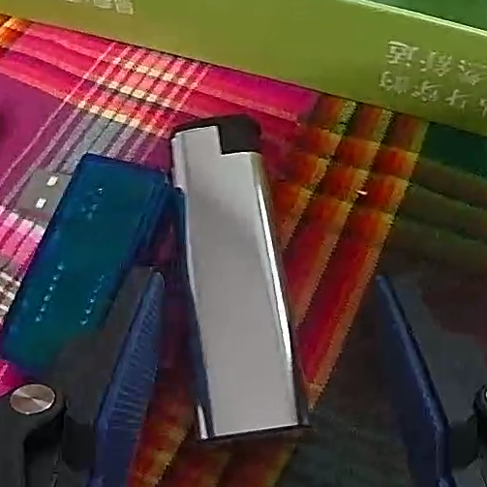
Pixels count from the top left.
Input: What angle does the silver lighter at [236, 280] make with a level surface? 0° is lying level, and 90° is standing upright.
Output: 1 degree
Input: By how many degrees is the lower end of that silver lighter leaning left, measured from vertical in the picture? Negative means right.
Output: -7
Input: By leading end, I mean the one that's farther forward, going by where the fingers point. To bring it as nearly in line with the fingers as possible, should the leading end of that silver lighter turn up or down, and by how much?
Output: turn it down by 38 degrees
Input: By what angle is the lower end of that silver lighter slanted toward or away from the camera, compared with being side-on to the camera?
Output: toward by 25 degrees
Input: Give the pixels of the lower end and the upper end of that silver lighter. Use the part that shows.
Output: [257, 442] and [216, 117]
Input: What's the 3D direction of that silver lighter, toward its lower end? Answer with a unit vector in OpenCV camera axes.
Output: x=0.12, y=0.89, z=-0.45
